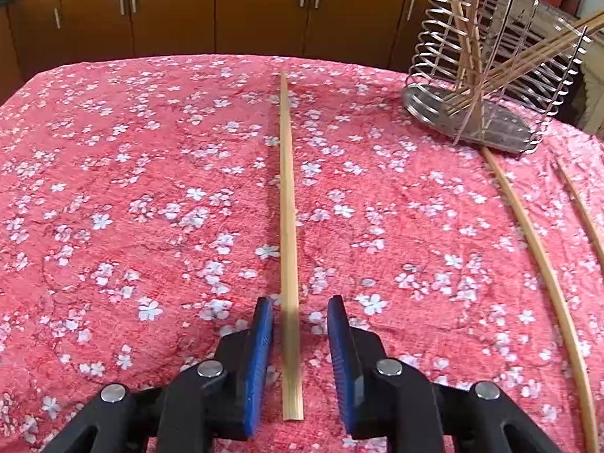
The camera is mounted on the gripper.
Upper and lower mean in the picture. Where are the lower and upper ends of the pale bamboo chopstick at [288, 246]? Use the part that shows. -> [294, 420] and [284, 71]
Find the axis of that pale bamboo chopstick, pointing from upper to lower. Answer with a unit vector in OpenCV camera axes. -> [0.05, 0.78, -0.62]
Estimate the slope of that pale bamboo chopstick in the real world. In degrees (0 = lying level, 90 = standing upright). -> 1 deg
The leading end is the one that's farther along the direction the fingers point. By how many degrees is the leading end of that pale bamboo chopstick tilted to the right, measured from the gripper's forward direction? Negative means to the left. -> -3
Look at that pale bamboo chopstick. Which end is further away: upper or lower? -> upper
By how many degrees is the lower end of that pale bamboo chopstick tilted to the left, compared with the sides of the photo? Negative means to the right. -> -2
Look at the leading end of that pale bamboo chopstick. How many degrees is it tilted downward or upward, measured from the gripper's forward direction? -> up by 36 deg
